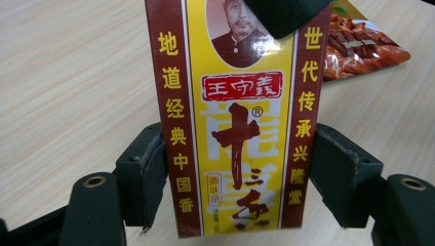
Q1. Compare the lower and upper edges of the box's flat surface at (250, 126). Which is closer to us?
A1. Upper.

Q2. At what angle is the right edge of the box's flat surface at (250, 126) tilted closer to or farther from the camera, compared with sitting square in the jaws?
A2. Farther by 2 deg.

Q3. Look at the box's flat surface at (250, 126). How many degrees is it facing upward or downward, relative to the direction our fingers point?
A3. Down by 6 deg.

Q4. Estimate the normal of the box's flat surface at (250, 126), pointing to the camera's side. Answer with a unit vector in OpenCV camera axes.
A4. x=0.03, y=0.39, z=-0.92

